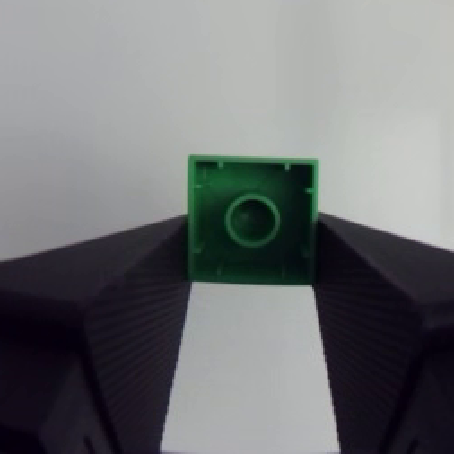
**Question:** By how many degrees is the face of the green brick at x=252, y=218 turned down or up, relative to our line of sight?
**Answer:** 8° down

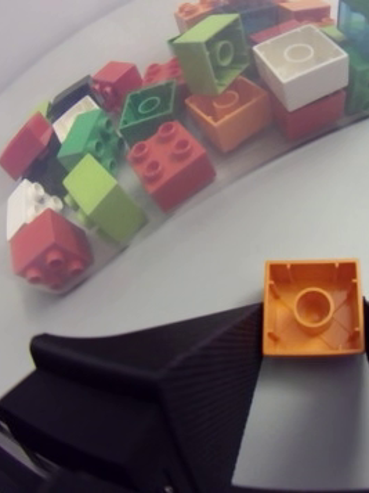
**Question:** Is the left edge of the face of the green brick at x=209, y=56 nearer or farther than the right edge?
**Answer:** nearer

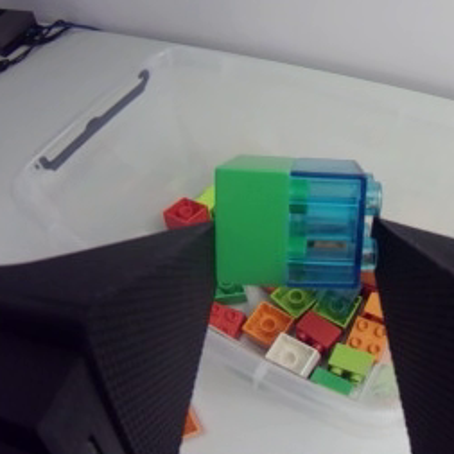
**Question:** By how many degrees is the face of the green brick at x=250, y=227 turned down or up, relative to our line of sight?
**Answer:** 14° down

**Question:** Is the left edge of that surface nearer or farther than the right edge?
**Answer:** farther

